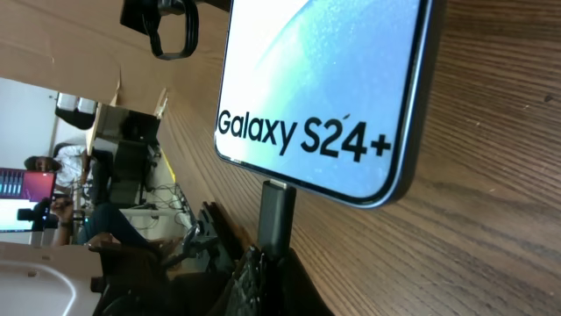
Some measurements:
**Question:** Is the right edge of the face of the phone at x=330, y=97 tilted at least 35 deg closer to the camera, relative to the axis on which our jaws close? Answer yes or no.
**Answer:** Yes

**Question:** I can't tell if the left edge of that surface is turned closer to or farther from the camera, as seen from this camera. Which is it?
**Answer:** Farther

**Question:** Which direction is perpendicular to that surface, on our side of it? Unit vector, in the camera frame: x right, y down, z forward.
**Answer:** x=-0.73, y=-0.04, z=-0.69

